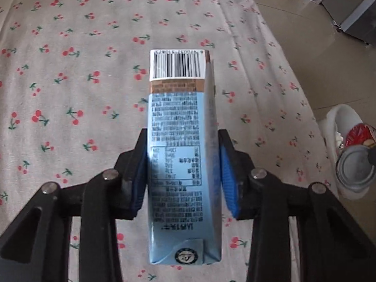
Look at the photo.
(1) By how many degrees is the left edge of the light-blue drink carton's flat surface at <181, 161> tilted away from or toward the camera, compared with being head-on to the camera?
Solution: 0°.
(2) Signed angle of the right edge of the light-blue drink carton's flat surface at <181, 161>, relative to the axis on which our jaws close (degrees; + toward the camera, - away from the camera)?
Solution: 1
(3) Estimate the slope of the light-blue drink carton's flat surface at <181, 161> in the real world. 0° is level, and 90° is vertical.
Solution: 17°.
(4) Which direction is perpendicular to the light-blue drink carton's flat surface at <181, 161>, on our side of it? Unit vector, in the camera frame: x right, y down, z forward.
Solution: x=0.03, y=-0.16, z=-0.99
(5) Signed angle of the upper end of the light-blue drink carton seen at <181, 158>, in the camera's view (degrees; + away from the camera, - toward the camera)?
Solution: 6
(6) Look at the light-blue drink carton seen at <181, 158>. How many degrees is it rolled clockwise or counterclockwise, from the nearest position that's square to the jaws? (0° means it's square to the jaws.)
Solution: 0°.
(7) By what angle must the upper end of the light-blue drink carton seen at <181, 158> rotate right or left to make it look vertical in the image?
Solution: 0°.
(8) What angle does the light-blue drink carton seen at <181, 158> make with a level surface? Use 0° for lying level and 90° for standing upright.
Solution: 3°.
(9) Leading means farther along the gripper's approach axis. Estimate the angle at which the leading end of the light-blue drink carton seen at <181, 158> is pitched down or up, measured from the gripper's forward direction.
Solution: 50° up.
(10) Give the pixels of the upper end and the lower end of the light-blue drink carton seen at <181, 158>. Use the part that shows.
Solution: <181, 49> and <181, 266>
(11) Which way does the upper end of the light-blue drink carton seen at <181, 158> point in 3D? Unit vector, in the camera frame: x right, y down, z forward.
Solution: x=-0.01, y=-0.99, z=0.16
